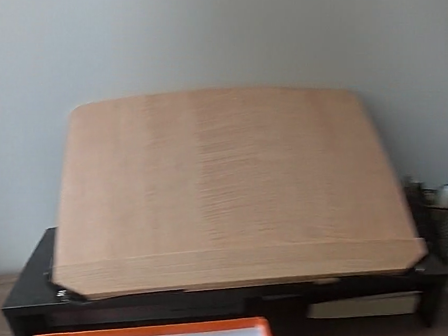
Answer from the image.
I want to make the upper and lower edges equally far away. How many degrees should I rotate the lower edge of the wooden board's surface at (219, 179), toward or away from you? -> Turn it away from me by 37 degrees.
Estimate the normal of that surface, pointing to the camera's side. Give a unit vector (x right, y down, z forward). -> (0.03, -0.62, -0.78)
